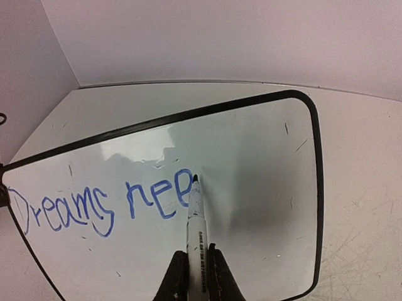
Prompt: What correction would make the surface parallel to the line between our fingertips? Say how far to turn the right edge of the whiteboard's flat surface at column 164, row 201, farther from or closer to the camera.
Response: 0°

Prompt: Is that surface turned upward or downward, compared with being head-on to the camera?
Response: Down

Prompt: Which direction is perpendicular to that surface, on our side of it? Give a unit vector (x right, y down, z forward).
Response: [0.03, 0.22, -0.98]

